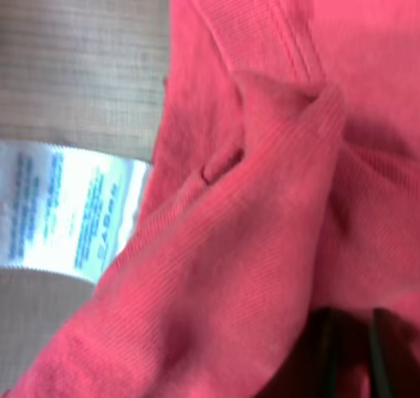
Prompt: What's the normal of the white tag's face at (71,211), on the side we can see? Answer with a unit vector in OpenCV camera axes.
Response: (-0.32, 0.05, -0.94)

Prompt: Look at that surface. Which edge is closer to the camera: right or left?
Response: right

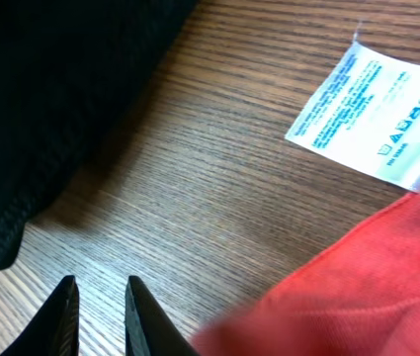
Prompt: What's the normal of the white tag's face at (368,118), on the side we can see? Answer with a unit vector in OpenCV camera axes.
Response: (-0.29, -0.01, -0.96)

